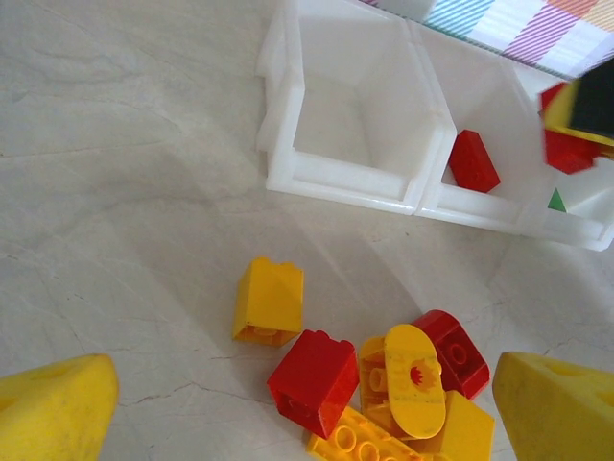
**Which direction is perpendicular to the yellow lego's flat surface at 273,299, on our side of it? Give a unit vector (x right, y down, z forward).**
x=0.38, y=-0.49, z=-0.78

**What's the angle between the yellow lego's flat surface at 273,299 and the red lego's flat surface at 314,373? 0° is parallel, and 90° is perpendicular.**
33°

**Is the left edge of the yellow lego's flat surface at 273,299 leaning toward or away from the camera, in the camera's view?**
toward

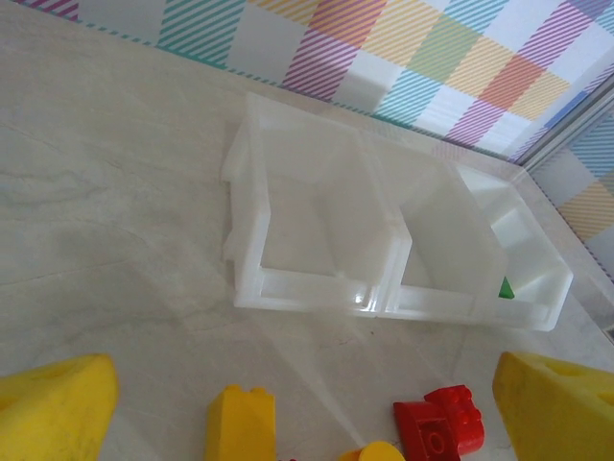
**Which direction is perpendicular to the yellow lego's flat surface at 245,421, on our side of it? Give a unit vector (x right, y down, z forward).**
x=0.44, y=-0.61, z=-0.66

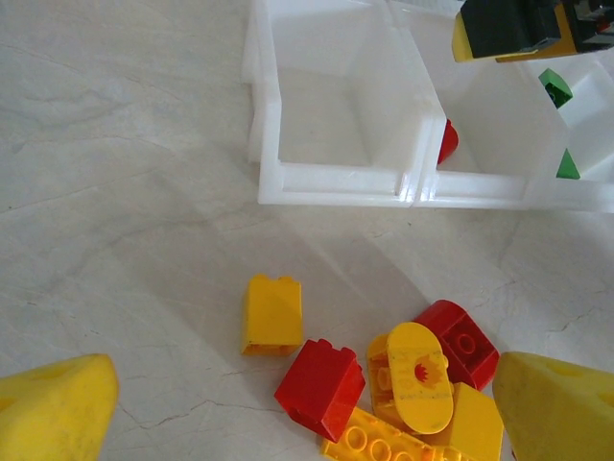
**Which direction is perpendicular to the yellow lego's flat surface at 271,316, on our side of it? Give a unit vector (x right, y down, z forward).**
x=0.27, y=-0.48, z=-0.84

